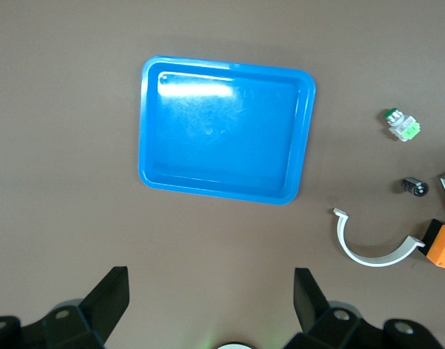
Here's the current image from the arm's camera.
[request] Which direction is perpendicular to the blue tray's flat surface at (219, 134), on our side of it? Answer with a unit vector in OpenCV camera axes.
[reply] [-0.10, 0.23, -0.97]
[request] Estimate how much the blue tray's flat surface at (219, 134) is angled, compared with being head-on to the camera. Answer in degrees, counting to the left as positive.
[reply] 6
